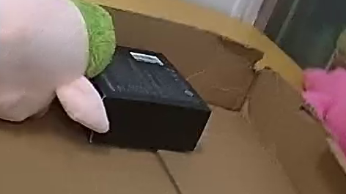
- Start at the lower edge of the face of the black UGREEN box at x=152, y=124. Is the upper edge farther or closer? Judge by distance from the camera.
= closer
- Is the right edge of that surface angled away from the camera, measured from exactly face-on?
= yep
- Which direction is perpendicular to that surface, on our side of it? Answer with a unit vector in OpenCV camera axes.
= [0.47, 0.43, -0.77]
